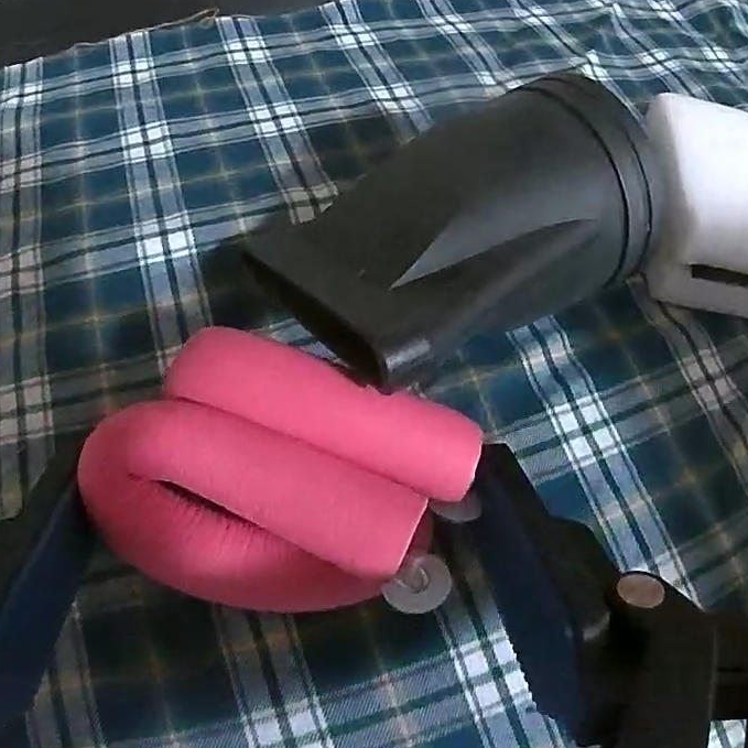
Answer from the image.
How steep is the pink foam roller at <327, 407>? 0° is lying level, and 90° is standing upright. 1°
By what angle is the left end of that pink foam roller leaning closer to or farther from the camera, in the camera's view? Farther by 10°
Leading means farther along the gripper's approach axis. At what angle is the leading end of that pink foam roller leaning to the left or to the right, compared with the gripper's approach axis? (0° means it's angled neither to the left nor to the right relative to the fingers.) Left by 68°
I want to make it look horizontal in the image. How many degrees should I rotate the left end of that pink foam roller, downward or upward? Turn it down by 22°
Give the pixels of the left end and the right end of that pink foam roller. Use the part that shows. <178, 344> and <477, 466>
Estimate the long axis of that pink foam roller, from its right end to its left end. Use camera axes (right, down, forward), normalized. (-0.92, -0.36, 0.12)
